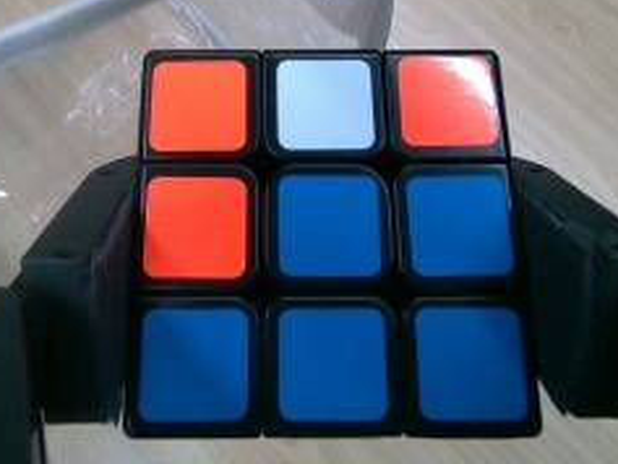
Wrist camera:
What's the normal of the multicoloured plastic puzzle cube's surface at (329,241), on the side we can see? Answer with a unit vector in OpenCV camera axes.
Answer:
x=0.06, y=-0.18, z=-0.98
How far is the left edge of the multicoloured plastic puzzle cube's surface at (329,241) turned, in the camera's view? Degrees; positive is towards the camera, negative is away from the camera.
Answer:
5
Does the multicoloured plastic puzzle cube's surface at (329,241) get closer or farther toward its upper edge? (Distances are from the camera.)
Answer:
Farther
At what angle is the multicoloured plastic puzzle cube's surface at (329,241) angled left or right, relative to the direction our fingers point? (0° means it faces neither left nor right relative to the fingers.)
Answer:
Left by 2°
